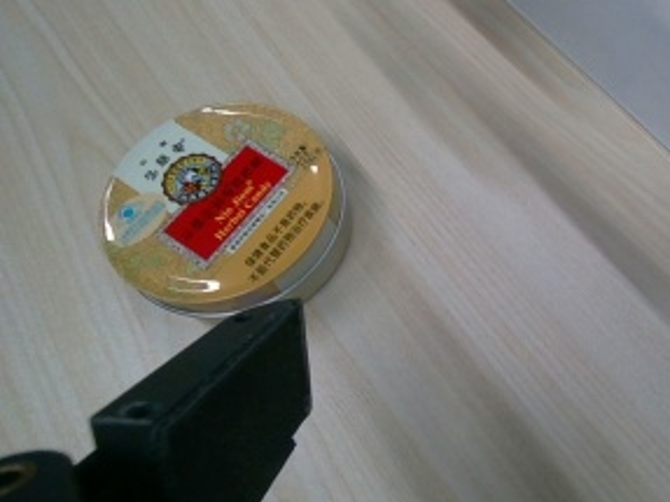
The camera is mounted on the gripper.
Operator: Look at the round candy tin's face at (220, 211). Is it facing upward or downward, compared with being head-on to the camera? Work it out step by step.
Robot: Normal (right, down, forward): x=-0.28, y=-0.42, z=-0.87
Result: Up.
